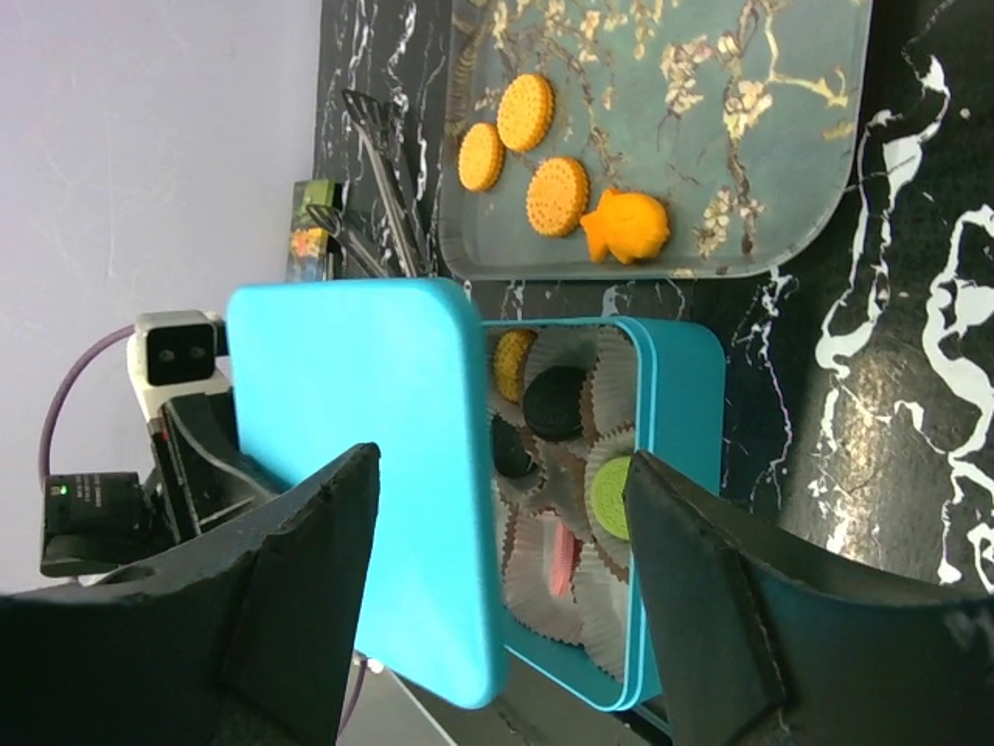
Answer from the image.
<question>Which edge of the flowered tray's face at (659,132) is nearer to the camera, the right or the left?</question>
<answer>the right edge</answer>
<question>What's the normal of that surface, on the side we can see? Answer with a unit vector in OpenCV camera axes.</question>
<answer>x=-0.81, y=0.01, z=-0.59</answer>
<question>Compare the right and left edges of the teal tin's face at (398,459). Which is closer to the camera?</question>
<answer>the right edge</answer>
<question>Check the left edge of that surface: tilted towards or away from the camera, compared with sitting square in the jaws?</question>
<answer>away from the camera</answer>
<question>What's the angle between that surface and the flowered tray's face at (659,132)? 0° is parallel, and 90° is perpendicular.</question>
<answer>16°</answer>
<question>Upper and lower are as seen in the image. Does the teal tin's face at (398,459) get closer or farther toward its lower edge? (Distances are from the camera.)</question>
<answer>farther</answer>
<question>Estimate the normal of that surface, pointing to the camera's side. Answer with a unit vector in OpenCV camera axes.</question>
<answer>x=-0.65, y=0.17, z=-0.74</answer>
